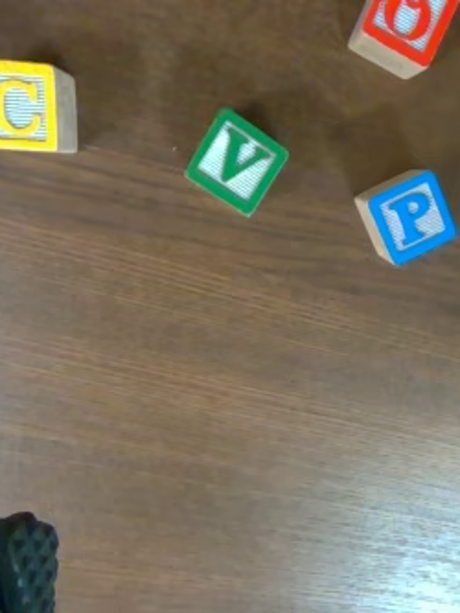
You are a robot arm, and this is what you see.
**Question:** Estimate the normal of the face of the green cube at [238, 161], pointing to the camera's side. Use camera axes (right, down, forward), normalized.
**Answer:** x=-0.04, y=0.21, z=-0.98

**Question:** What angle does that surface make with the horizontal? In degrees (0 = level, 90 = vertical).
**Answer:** 1 deg.

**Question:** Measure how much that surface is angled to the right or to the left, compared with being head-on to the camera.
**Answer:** 1 deg left.

